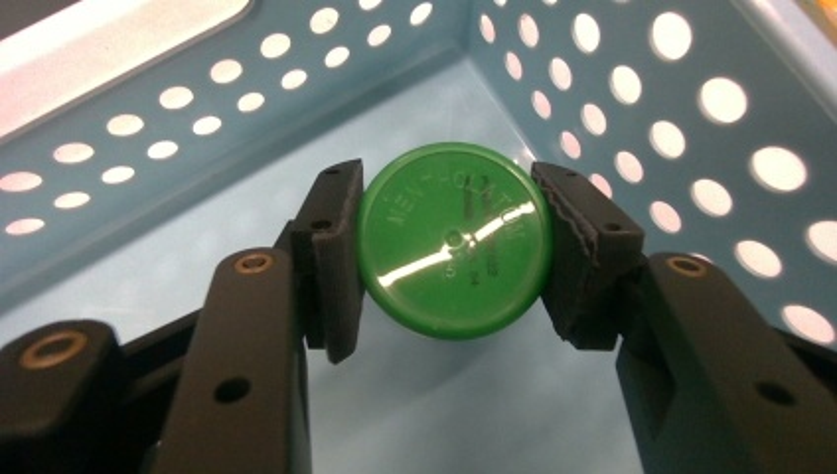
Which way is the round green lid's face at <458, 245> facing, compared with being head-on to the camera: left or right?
Right
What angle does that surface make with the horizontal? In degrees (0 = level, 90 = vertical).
9 degrees
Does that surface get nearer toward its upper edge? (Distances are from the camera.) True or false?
False
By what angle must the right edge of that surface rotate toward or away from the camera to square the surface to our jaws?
Turn it toward the camera by 4 degrees
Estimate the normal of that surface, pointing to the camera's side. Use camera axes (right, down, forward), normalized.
(0.08, -0.30, -0.95)
